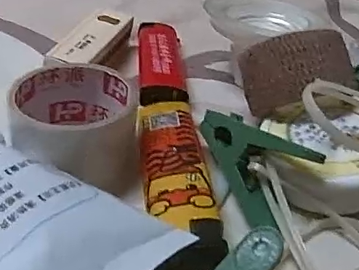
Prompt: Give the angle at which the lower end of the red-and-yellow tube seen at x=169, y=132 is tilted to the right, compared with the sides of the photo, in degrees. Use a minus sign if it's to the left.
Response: 8

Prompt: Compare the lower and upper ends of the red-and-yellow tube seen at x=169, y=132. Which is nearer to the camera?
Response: Lower

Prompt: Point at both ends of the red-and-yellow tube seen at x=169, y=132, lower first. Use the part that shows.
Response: x=185, y=243 and x=152, y=21

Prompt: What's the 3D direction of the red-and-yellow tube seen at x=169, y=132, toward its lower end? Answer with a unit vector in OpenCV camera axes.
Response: [0.10, 0.59, -0.80]

